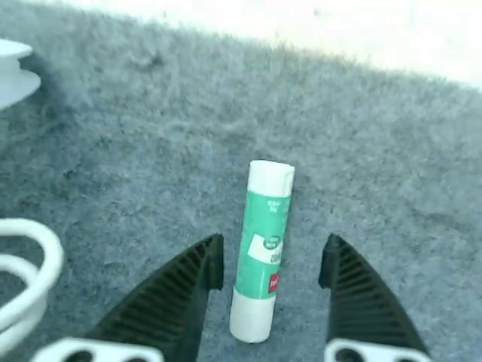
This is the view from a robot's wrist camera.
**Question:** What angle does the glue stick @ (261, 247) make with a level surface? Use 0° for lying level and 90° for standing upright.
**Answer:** 6°

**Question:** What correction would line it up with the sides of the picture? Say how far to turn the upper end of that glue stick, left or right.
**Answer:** Turn it 8° left

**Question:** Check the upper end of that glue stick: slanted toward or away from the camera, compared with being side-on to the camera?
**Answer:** Toward

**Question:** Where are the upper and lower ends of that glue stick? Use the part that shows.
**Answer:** (274, 161) and (248, 342)

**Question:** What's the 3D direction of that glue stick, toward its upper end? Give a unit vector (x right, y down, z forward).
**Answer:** [0.12, -0.96, -0.25]

